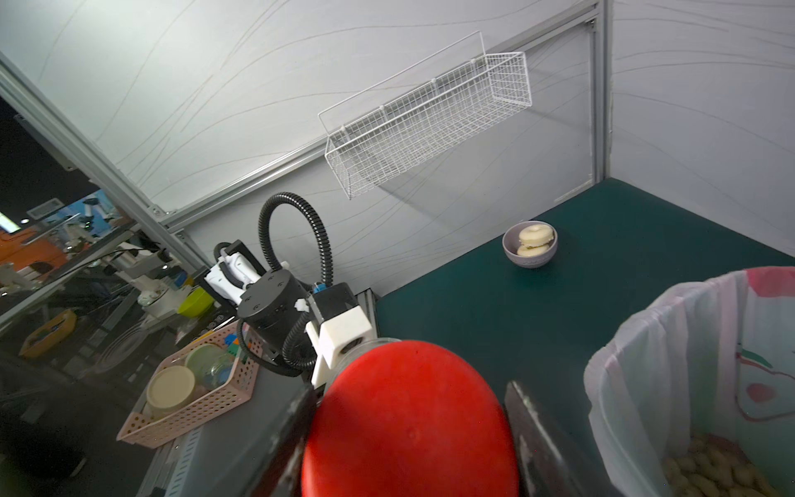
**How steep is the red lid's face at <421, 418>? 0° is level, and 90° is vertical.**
30 degrees

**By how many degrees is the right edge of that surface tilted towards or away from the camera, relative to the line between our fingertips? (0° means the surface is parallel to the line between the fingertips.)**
5 degrees away from the camera

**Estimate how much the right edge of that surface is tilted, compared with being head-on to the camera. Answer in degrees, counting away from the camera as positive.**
7

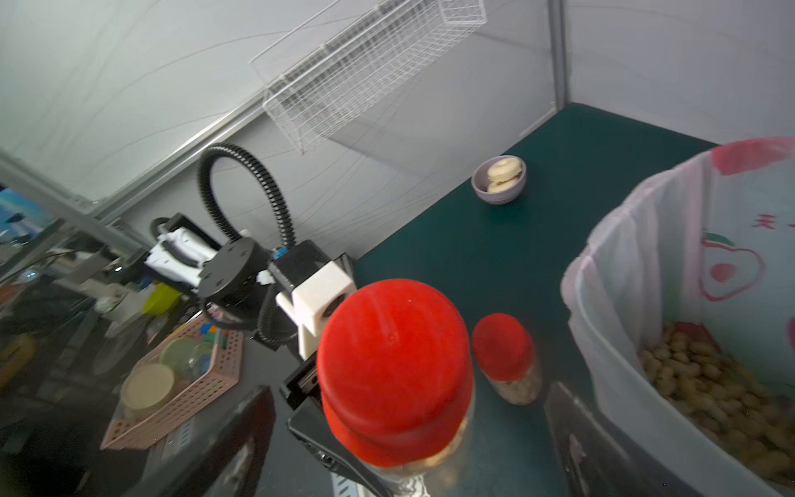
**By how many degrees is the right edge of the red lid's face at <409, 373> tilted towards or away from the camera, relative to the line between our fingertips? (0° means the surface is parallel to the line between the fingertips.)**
4 degrees towards the camera

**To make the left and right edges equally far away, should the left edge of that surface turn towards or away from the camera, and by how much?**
Turn it 4 degrees towards the camera

